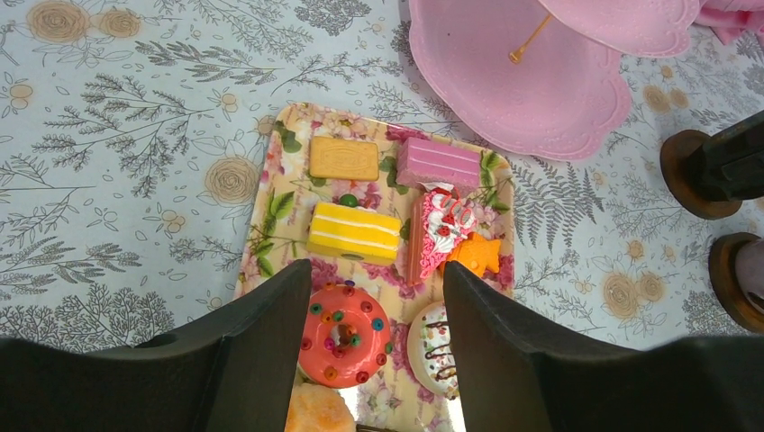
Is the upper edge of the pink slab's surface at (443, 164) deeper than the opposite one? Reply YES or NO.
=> YES
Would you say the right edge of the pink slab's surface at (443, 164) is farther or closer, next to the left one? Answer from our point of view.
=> farther
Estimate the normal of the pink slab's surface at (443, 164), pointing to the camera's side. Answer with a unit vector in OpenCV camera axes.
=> x=0.25, y=-0.29, z=-0.92
